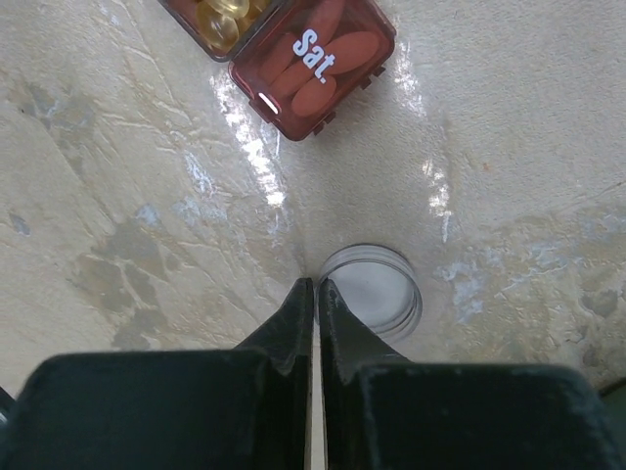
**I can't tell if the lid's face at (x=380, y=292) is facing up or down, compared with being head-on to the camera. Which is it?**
down

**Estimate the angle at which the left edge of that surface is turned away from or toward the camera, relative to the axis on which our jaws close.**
away by 2 degrees

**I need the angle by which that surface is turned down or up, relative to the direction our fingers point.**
up by 27 degrees

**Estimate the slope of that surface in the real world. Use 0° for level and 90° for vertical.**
2 degrees

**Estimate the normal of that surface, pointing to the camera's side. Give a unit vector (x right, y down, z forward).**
[-0.06, 0.38, -0.92]

